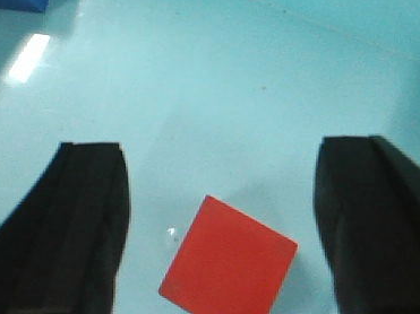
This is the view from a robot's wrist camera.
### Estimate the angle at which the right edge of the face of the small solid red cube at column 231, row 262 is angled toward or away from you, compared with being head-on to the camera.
toward by 2°

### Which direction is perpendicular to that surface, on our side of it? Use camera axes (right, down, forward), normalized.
[-0.07, -0.18, -0.98]

